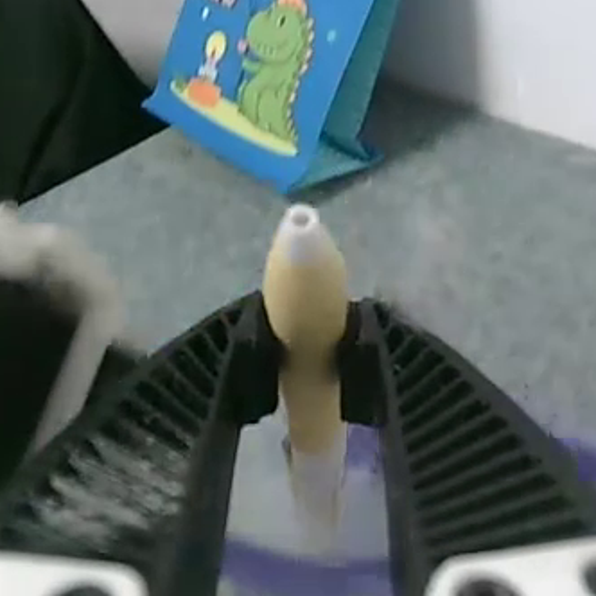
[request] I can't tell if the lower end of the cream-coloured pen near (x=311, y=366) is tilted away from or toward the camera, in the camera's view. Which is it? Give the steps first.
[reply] Ends: lower (x=323, y=545); upper (x=300, y=205)
Axis, upper to lower (right, down, forward): x=0.06, y=0.74, z=0.67
Result: Away from the camera.
